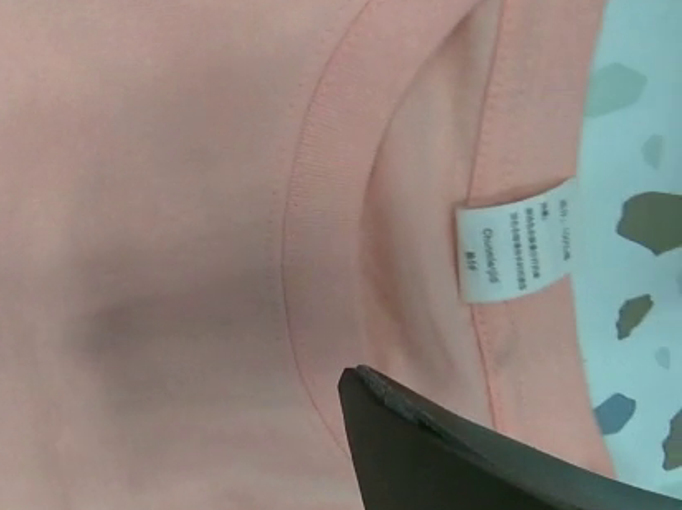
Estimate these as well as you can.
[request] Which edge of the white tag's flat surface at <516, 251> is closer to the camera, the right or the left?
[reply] left
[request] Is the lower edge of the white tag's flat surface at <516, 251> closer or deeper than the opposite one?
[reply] deeper
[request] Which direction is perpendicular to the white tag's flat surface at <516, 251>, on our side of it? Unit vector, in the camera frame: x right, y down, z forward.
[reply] (0.21, 0.27, -0.94)
